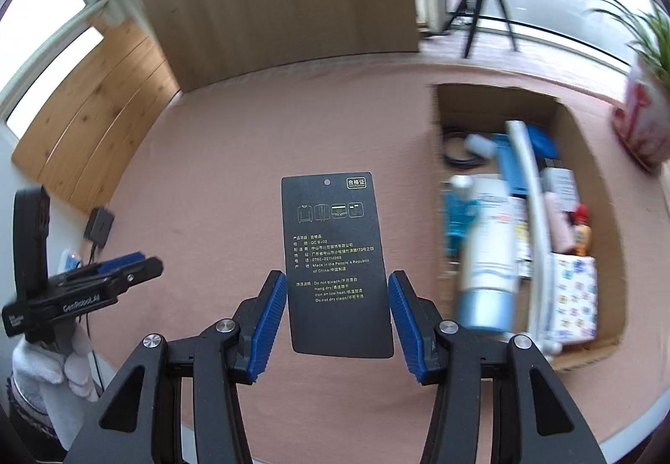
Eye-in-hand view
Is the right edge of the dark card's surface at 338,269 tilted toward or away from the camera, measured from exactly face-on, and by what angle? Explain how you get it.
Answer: Normal (right, down, forward): [-0.02, -0.17, -0.98]
Result: 0°
